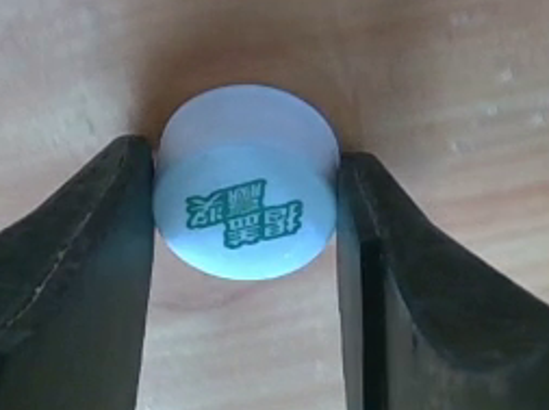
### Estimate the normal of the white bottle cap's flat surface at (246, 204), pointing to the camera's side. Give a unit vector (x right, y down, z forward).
x=0.03, y=0.53, z=-0.85

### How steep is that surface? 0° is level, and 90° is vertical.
11 deg

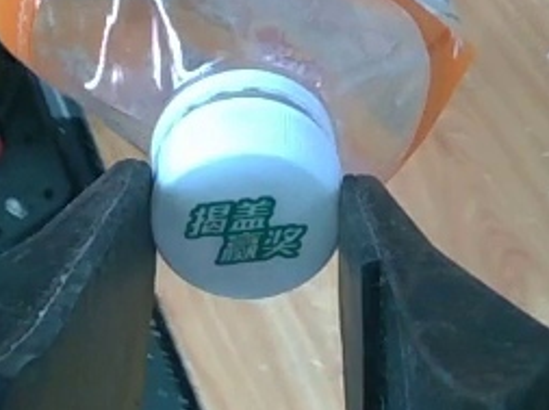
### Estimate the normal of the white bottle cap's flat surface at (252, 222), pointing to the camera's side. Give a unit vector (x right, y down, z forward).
x=0.04, y=0.65, z=-0.76

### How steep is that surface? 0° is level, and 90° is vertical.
57 deg

